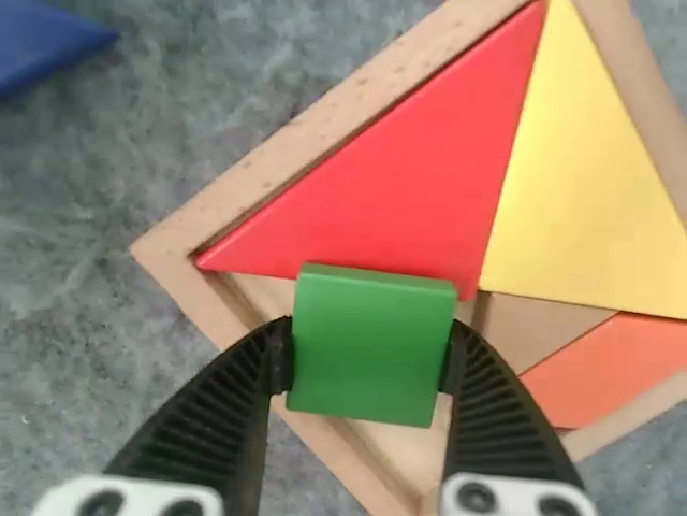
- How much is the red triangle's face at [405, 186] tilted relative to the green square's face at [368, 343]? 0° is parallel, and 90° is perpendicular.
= 5 degrees
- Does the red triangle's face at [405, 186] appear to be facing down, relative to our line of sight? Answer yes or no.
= yes
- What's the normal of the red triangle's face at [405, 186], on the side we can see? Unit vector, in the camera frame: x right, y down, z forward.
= x=0.04, y=0.29, z=-0.95
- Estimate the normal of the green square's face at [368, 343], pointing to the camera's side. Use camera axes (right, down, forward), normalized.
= x=-0.04, y=0.28, z=-0.96
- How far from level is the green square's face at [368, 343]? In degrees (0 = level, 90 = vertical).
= 8 degrees
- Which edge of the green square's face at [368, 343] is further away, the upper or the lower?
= the lower edge
